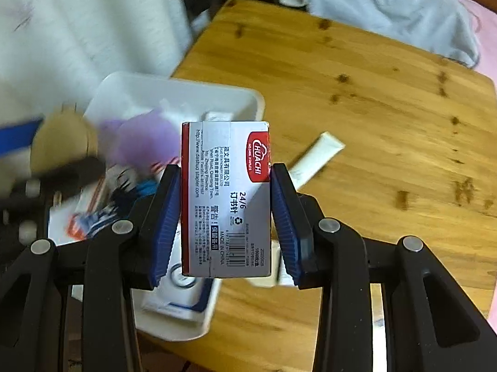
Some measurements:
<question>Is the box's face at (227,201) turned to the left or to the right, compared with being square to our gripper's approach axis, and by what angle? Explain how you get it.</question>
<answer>Normal (right, down, forward): (0.07, 0.00, -1.00)
Fingers: (-0.06, -0.54, 0.84)
Result: 0 degrees</answer>
